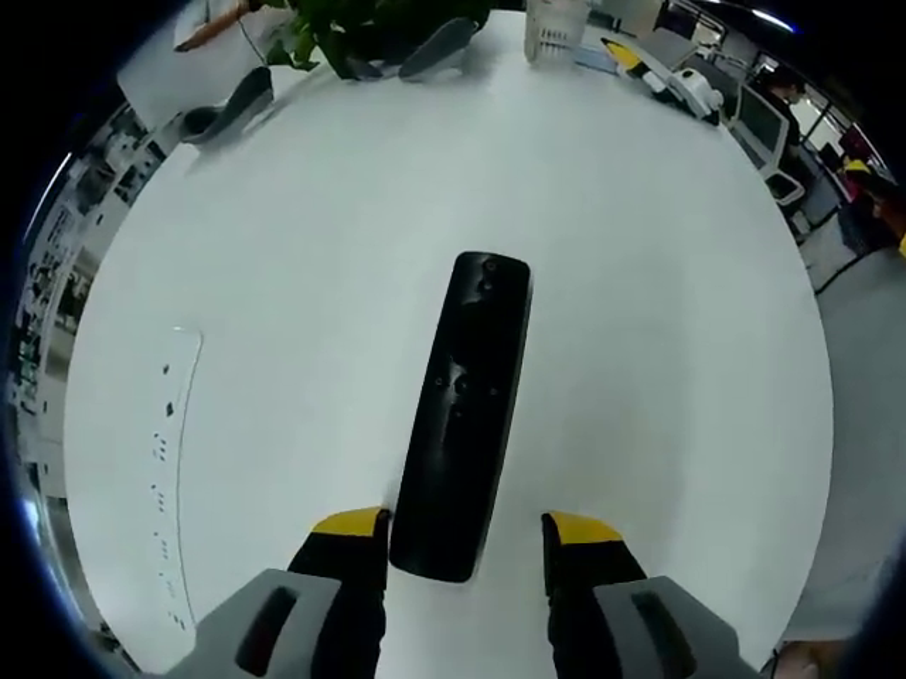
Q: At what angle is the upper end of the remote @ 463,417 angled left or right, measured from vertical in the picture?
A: Right by 12°.
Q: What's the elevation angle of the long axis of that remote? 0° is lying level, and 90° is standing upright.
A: 0°.
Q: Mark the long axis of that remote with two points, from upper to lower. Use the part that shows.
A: 496,254 and 429,578
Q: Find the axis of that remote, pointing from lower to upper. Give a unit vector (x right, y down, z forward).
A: (0.21, -0.93, 0.31)
